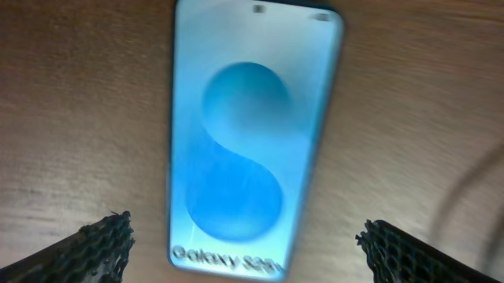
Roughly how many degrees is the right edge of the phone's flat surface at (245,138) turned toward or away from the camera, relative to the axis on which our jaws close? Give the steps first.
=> Normal (right, down, forward): [-0.05, 0.33, -0.94]
Line between the fingertips: [1.00, 0.01, 0.00]
Result: Toward by 3°
